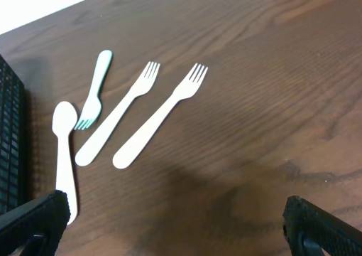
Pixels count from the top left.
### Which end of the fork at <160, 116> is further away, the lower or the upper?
the upper end

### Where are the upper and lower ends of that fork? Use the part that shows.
<206, 66> and <114, 166>

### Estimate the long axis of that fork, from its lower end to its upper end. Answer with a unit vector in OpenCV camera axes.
(0.61, -0.71, 0.36)

